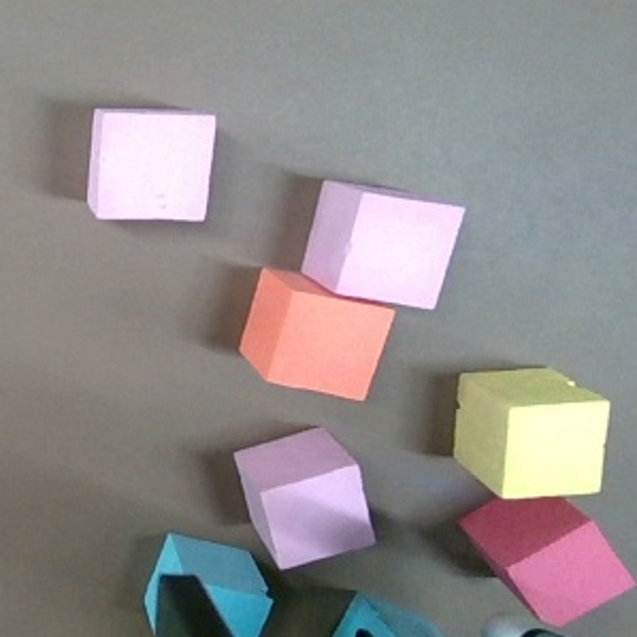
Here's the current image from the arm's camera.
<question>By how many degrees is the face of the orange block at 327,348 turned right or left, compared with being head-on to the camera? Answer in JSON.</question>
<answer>{"direction": "right", "degrees": 21}</answer>
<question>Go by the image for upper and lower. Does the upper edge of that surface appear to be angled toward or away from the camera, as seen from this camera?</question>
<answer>toward</answer>
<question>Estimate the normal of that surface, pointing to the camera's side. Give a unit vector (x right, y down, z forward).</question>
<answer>[0.33, 0.30, -0.89]</answer>
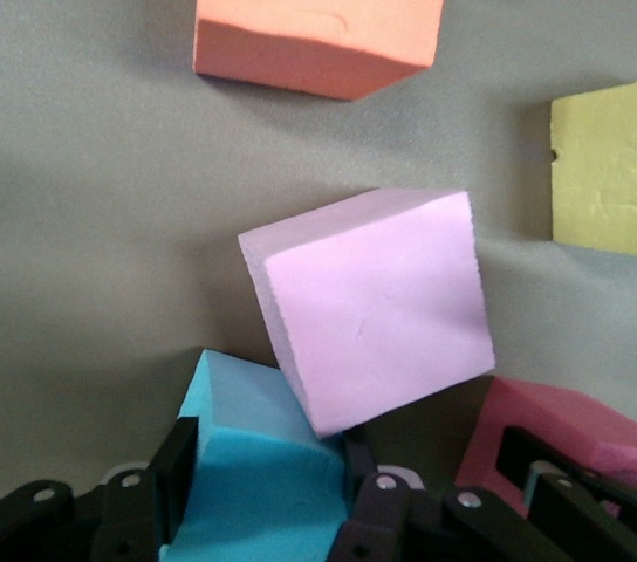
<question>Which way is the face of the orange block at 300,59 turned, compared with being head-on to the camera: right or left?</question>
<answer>left</answer>
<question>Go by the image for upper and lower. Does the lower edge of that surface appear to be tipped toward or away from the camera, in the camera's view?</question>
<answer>away</answer>
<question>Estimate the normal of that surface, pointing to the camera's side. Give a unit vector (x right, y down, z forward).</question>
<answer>[-0.12, 0.98, 0.17]</answer>
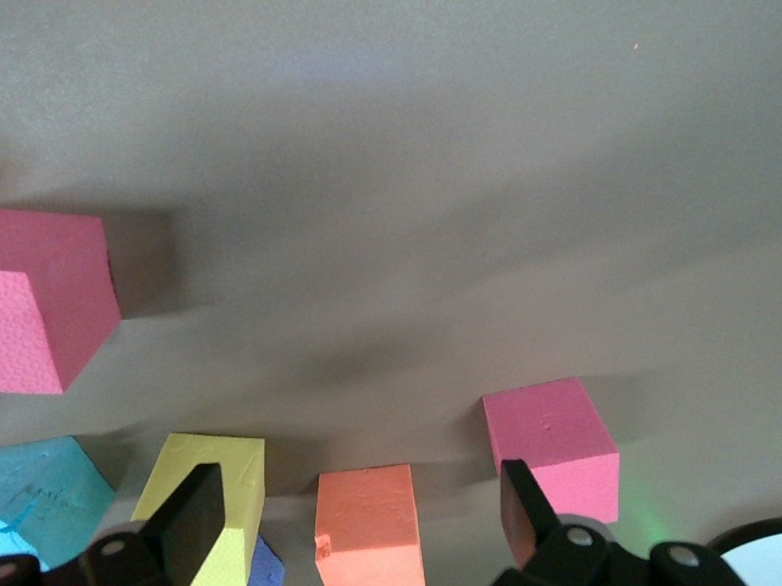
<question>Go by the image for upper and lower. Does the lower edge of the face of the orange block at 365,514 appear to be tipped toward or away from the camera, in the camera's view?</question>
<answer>toward</answer>
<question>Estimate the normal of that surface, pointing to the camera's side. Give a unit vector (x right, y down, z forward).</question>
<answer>[-0.12, -0.85, -0.51]</answer>
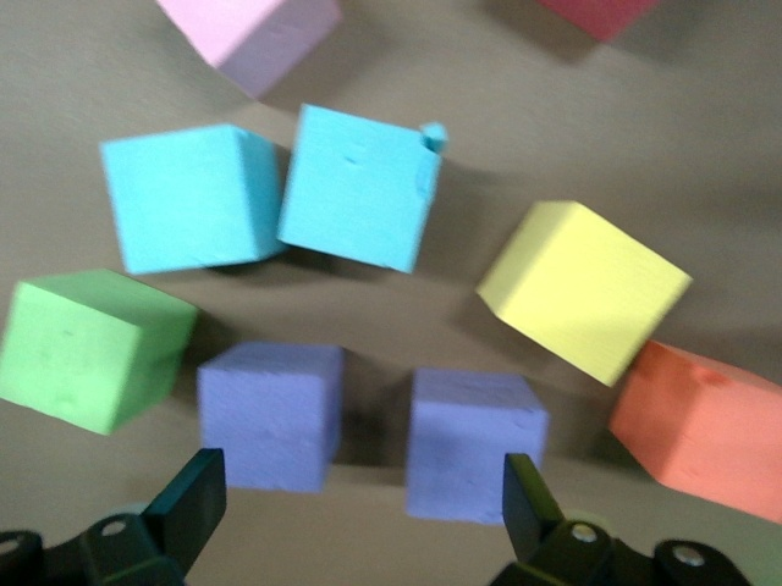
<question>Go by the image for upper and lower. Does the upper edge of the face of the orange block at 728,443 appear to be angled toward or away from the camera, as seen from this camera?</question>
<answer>toward</answer>
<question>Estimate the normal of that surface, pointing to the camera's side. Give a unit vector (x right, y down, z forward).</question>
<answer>[-0.07, 0.16, -0.98]</answer>
